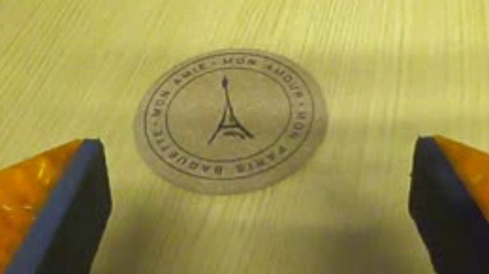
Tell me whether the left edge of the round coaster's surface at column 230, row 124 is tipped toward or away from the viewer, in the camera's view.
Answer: away
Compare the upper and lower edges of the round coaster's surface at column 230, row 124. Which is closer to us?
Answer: lower
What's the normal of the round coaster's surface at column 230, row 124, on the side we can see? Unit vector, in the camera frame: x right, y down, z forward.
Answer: [-0.16, -0.48, -0.86]
